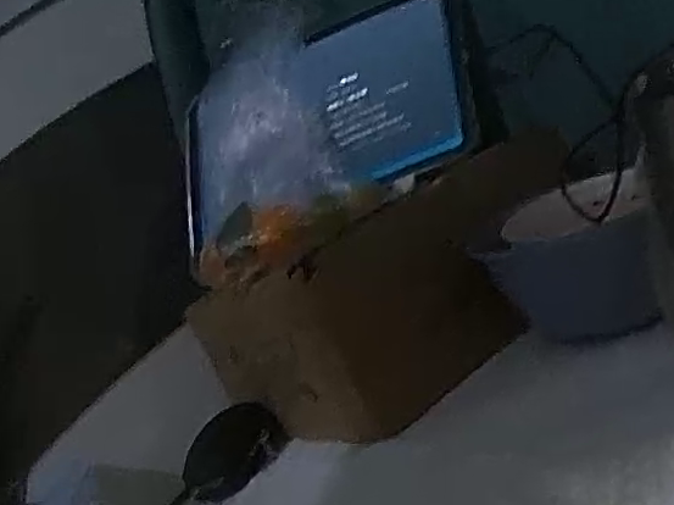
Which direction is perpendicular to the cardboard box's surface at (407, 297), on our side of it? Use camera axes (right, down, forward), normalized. (0.47, -0.12, -0.87)
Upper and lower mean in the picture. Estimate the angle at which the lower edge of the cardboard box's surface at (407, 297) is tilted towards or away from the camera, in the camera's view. 4 deg towards
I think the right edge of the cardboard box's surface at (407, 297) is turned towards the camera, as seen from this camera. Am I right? no
